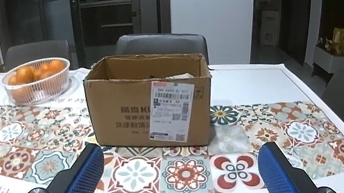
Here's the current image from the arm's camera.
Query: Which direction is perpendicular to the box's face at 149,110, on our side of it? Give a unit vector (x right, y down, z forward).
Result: [-0.02, 0.47, -0.88]
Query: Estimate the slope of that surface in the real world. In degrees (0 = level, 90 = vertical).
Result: 89°.
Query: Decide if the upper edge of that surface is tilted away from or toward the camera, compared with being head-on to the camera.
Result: Toward the camera.
